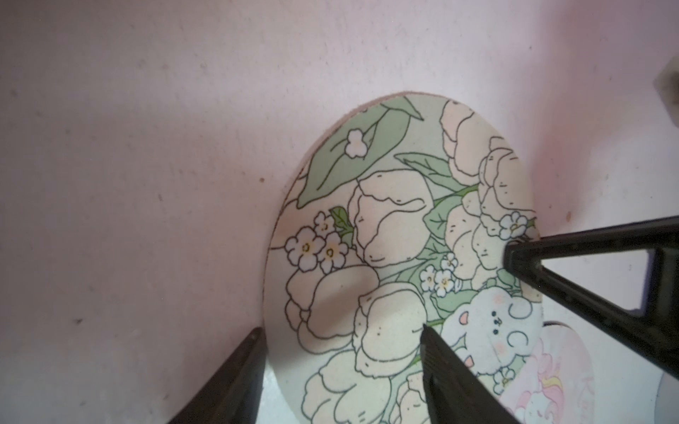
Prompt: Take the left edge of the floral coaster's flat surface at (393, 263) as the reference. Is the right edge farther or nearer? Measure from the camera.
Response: farther

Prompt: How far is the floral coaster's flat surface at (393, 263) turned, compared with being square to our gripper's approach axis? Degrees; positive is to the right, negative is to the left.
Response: 23

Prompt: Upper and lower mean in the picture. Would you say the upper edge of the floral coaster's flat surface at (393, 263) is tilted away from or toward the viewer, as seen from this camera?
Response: toward

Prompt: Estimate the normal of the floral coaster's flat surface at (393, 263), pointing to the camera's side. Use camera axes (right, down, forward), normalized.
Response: (0.37, 0.09, -0.92)

